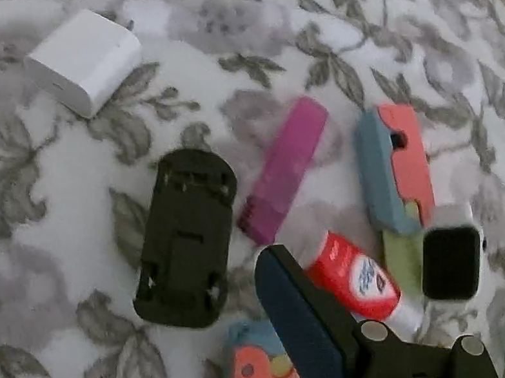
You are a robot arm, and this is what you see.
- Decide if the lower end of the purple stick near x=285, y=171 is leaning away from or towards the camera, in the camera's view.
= Towards.
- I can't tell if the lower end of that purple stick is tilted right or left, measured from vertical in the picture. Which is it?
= Left.
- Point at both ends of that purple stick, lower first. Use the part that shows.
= x=251, y=242 and x=314, y=99
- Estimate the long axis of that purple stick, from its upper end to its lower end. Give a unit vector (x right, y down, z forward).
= [-0.41, 0.81, -0.43]
